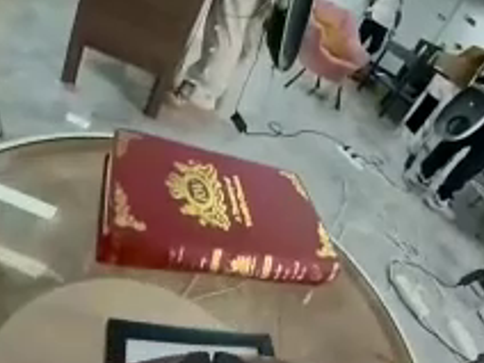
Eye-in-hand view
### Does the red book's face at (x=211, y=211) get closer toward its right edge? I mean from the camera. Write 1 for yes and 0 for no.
0

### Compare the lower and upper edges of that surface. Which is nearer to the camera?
lower

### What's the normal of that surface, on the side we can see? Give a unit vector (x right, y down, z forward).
x=0.46, y=-0.70, z=-0.54

